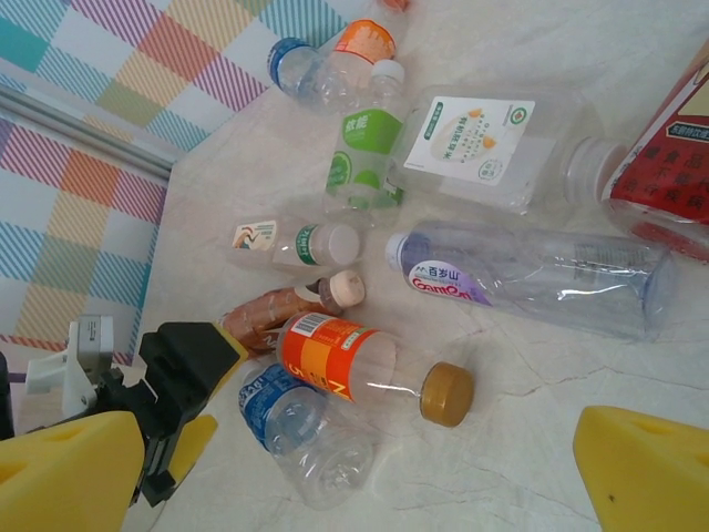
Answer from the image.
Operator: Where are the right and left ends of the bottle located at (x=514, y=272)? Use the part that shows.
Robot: (x=671, y=301) and (x=386, y=248)
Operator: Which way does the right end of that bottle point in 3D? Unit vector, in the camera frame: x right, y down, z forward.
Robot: [0.72, 0.17, -0.67]
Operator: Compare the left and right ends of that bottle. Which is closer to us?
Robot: the right end
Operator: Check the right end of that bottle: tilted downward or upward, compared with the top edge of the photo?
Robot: downward
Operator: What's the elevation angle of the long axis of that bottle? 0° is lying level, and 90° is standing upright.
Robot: 4 degrees
